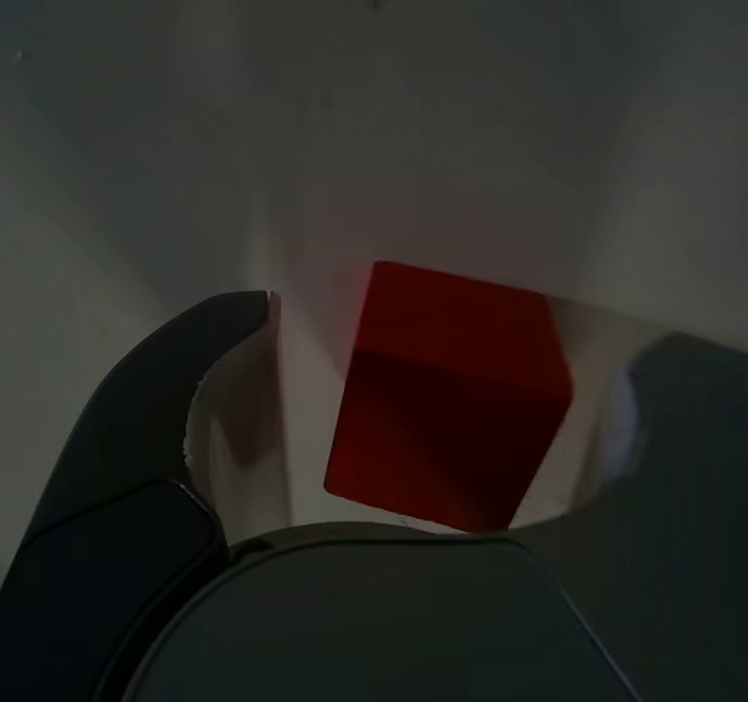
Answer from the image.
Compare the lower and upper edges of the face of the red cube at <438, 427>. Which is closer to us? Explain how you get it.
Normal (right, down, forward): (-0.11, 0.43, -0.90)
Result: upper
